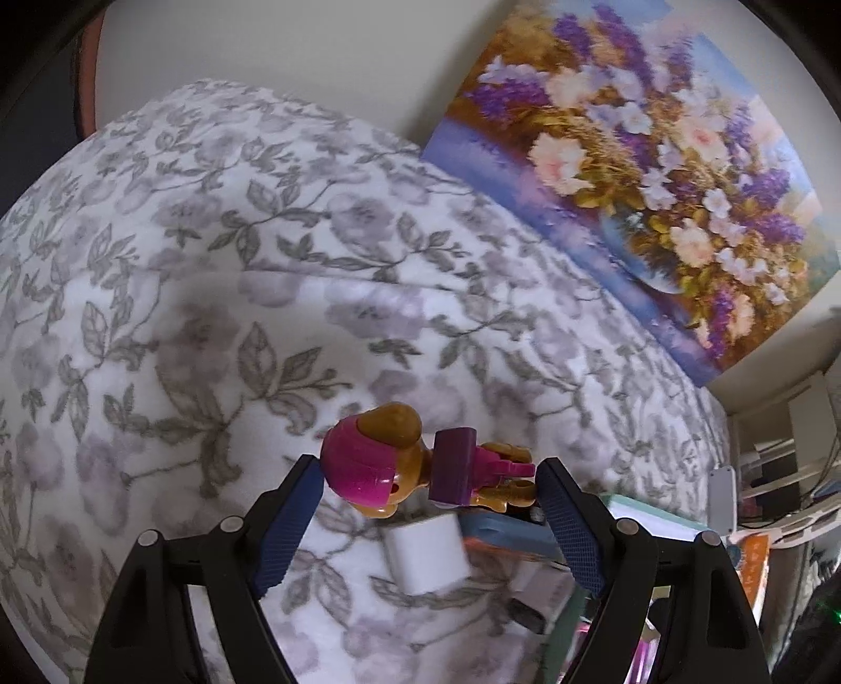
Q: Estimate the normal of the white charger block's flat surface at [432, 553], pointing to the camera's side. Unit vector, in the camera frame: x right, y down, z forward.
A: [0.35, -0.46, -0.82]
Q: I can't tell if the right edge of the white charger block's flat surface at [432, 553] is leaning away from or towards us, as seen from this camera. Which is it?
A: away
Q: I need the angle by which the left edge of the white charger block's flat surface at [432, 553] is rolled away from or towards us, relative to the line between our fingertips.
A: towards by 21°
